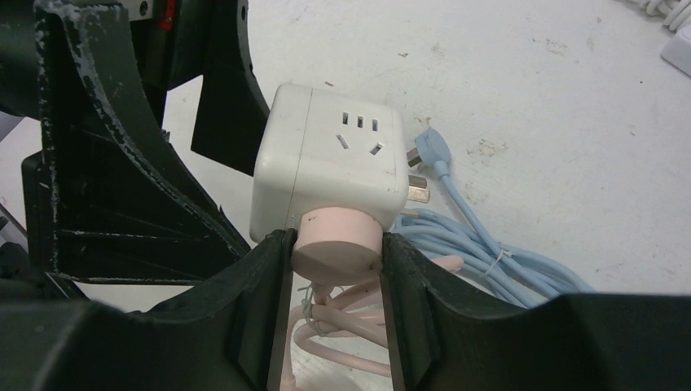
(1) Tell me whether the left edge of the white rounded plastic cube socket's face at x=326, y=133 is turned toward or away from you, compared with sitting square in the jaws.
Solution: toward
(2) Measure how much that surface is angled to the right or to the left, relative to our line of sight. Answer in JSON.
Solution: {"direction": "right", "degrees": 13}
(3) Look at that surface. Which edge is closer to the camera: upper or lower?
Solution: the lower edge
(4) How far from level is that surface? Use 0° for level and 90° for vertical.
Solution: 27 deg
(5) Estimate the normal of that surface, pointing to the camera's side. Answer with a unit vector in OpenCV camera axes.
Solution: [0.20, -0.56, -0.80]
